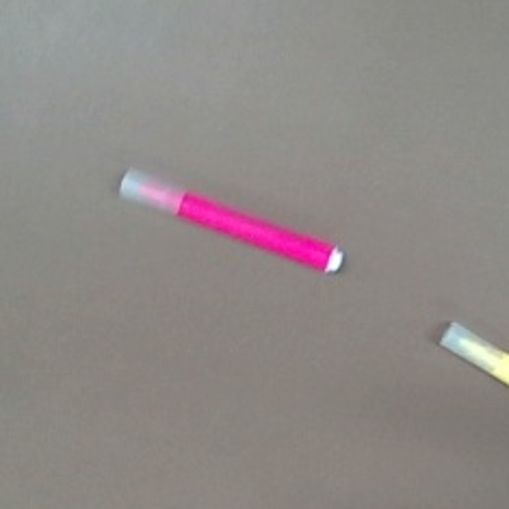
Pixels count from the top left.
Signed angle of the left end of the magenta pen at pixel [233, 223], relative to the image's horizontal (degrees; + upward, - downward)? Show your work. Ends: left [122, 181]; right [341, 264]
Result: 21
